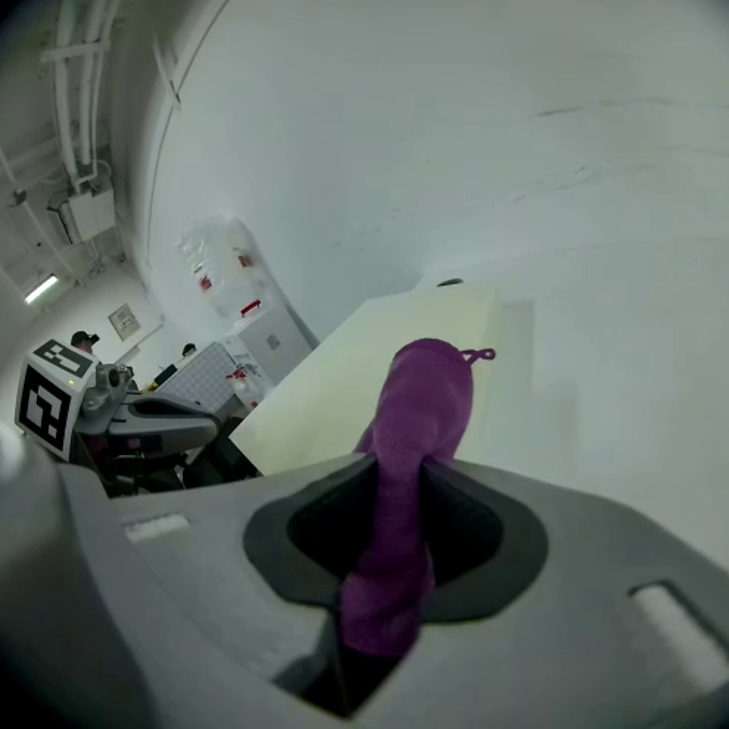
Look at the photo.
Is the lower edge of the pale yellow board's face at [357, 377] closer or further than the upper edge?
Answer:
closer
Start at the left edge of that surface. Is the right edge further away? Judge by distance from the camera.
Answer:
no
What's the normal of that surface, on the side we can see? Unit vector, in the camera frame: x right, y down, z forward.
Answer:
(-0.43, -0.73, -0.53)
